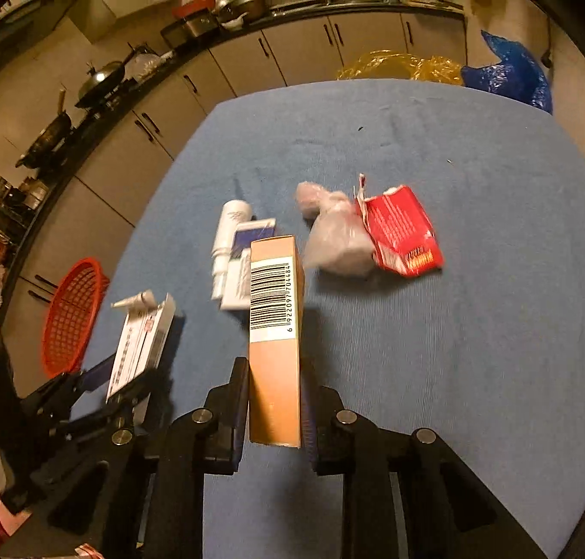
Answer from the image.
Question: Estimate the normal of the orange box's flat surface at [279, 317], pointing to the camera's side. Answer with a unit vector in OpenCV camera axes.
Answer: (-0.26, -0.43, -0.87)

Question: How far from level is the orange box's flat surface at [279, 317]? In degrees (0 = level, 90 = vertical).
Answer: 1 deg

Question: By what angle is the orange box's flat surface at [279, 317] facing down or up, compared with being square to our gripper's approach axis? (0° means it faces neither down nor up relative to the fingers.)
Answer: 38 deg up

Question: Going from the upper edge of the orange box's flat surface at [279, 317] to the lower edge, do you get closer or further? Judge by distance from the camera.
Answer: closer

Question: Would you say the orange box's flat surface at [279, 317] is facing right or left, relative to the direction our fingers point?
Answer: left

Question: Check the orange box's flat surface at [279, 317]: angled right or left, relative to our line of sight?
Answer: left

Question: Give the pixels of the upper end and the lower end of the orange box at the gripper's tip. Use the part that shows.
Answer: [276, 235] and [273, 447]

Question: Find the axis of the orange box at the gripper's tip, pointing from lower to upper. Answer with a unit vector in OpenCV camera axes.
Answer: (-0.02, -0.89, 0.46)

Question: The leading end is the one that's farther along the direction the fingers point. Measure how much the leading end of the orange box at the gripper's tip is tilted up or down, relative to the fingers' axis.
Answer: 51 deg up

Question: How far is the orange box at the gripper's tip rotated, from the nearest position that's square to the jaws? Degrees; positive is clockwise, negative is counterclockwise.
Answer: 2

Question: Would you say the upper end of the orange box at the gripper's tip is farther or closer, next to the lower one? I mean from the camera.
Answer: farther

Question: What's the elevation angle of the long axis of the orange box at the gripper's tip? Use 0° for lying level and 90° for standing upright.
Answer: 0 deg

